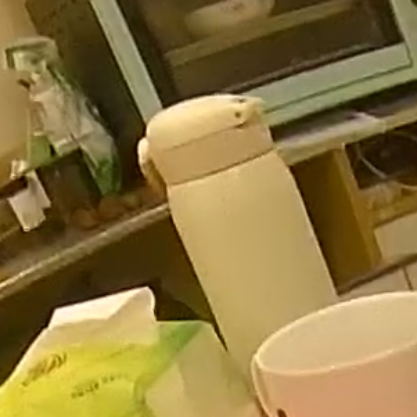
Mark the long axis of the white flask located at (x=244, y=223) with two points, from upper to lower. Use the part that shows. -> (x=197, y=97) and (x=289, y=352)
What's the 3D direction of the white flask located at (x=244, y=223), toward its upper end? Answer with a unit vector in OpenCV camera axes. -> x=-0.33, y=-0.94, z=-0.08
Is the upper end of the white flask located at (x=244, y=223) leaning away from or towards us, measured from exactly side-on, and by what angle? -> Towards by 6°.
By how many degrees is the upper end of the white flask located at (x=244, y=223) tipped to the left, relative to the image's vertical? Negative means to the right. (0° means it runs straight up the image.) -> 20
